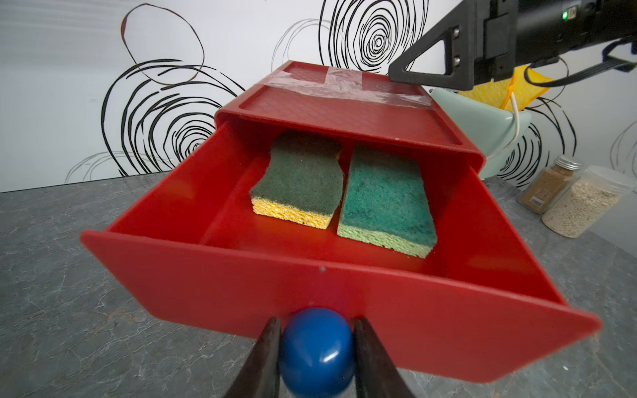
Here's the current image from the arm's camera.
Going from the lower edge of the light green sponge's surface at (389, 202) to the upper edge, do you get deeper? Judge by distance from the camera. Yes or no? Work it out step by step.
Normal (right, down, forward): [0.09, -0.71, -0.70]
Result: yes
